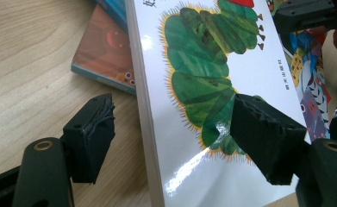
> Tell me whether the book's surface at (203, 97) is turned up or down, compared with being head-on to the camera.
up
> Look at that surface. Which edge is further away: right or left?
right
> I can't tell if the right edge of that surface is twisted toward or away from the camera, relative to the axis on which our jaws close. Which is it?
away
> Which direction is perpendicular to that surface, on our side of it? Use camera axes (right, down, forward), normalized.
(0.46, -0.23, -0.86)
